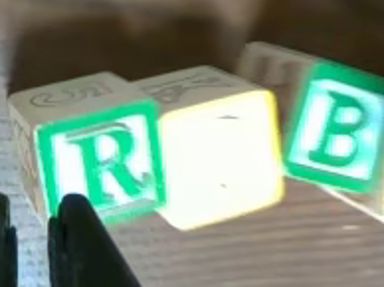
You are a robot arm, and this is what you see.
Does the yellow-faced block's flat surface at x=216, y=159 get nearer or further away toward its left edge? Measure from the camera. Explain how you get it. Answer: Normal (right, down, forward): x=0.49, y=0.28, z=-0.83
Result: nearer
